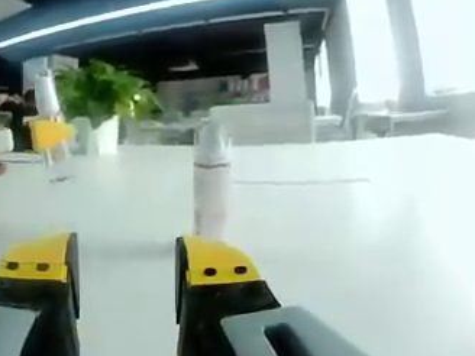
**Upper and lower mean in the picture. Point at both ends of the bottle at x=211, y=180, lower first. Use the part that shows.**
x=208, y=239 and x=212, y=120

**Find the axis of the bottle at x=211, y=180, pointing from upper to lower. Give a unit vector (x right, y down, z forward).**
x=-0.02, y=0.99, z=0.15

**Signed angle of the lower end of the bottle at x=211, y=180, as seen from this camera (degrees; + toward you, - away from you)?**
-9

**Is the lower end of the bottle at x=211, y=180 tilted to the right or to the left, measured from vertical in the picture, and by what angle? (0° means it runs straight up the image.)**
2° to the left

